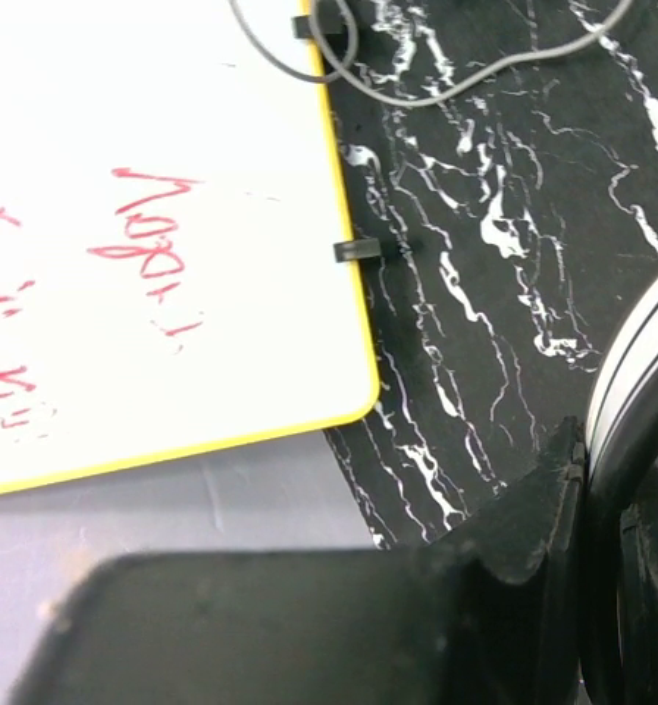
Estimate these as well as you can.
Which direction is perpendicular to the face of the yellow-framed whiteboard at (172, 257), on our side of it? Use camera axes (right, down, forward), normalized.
x=-0.01, y=0.02, z=-1.00
